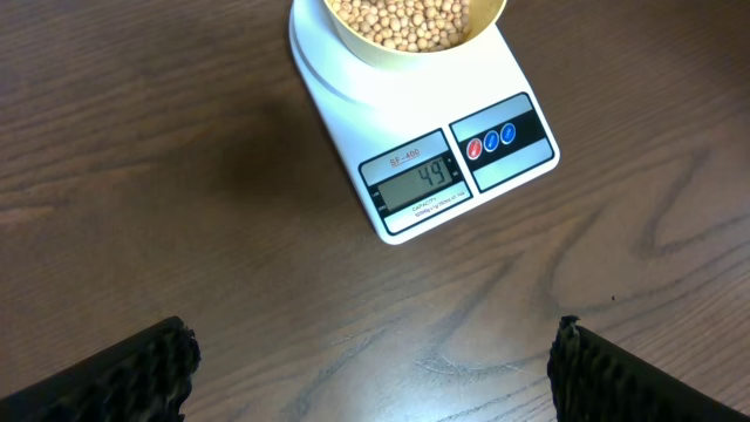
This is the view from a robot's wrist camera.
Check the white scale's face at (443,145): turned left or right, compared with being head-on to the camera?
Right.
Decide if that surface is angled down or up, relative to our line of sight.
Up.
